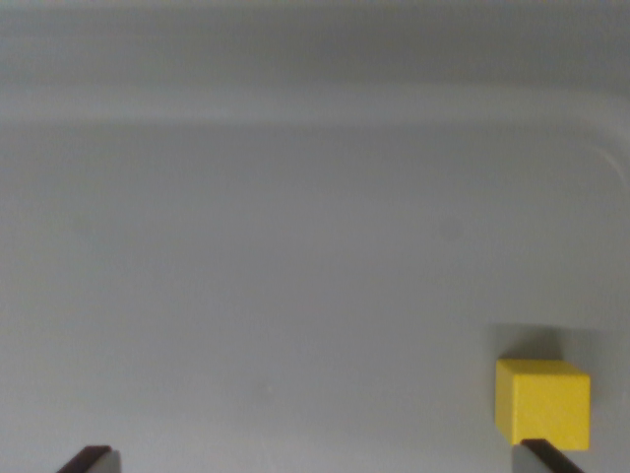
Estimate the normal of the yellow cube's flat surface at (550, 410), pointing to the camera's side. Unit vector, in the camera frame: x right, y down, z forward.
(-0.05, -0.01, -1.00)
